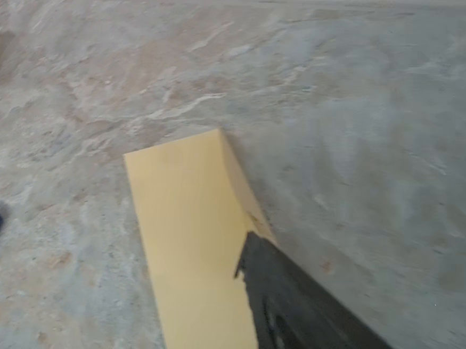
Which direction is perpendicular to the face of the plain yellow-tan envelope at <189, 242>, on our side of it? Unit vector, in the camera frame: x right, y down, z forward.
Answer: x=0.00, y=-0.50, z=-0.87
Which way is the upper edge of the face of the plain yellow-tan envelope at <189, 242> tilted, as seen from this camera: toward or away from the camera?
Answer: away
